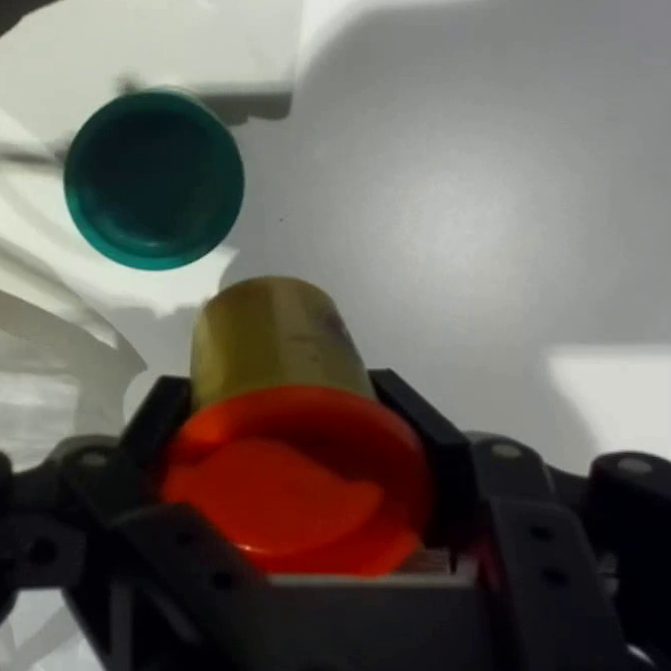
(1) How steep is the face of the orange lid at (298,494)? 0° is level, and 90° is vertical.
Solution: 29°.
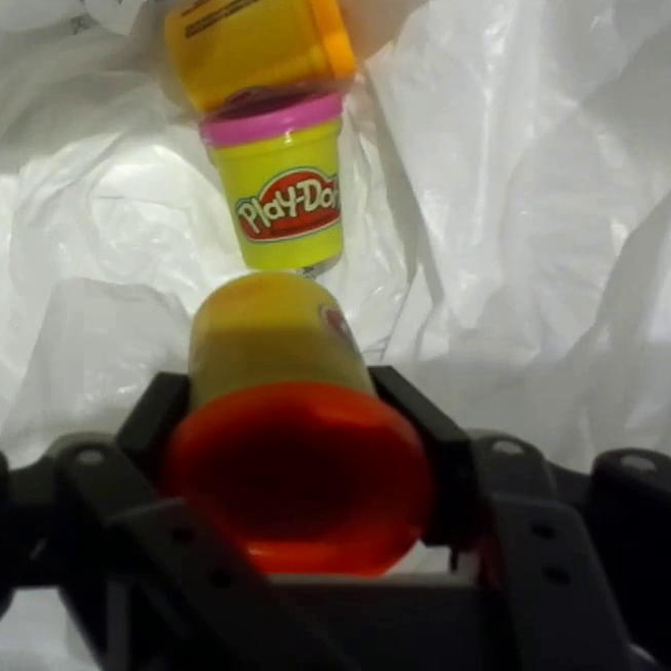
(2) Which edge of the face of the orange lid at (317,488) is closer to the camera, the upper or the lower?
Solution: Upper.
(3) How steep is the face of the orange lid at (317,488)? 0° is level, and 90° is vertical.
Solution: 9°.
